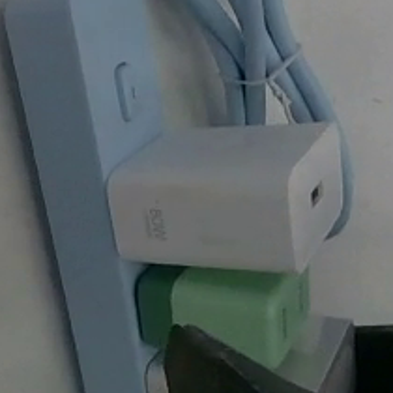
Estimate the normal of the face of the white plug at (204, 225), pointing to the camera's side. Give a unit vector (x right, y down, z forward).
x=-0.37, y=0.37, z=-0.85
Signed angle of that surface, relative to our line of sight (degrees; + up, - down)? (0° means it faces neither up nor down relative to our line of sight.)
-25
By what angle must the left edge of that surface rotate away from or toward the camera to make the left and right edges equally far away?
turn it toward the camera by 23°
